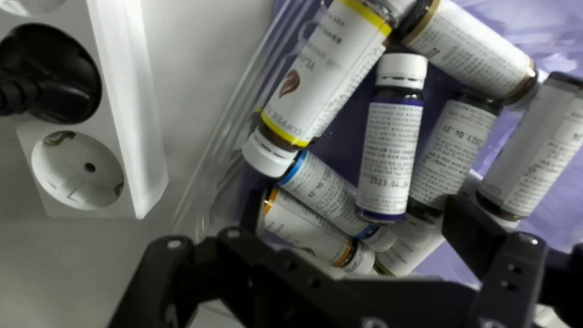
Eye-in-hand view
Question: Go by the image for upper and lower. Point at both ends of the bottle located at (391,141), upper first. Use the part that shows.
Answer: (405,53) and (377,224)

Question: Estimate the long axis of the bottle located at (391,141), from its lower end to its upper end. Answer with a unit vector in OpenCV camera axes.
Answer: [0.12, -0.98, -0.17]

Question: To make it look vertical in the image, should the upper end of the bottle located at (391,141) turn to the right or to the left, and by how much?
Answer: turn it left by 10°

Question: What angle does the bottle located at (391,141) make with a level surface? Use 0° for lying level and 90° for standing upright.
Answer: 16°

